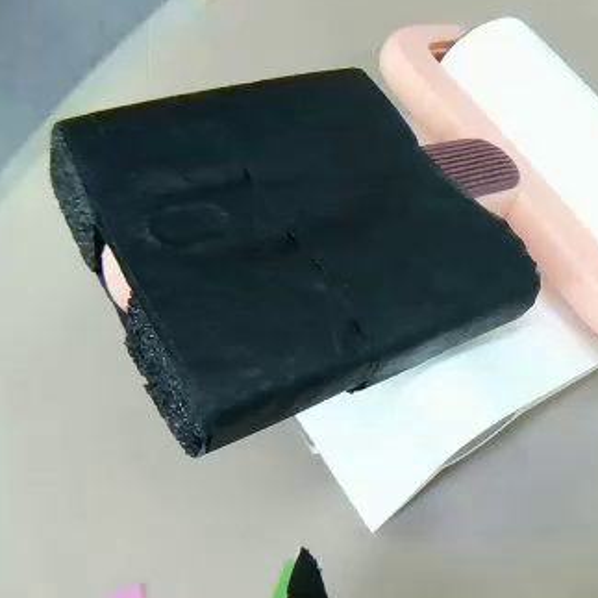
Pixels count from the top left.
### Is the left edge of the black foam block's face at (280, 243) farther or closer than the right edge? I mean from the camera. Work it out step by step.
Normal (right, down, forward): x=0.23, y=-0.58, z=-0.78
Result: closer

